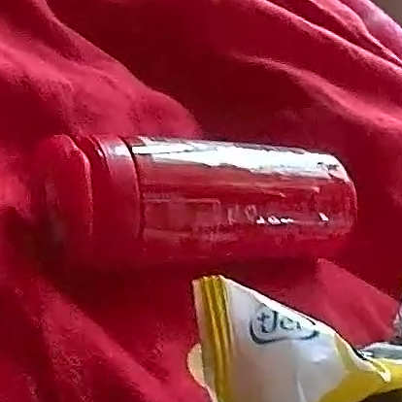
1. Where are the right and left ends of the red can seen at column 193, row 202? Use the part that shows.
column 355, row 209 and column 32, row 202
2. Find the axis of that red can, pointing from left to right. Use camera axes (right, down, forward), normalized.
[0.84, 0.03, 0.54]
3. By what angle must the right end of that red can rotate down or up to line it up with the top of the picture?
turn it up by 1 deg
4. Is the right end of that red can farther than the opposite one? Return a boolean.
true
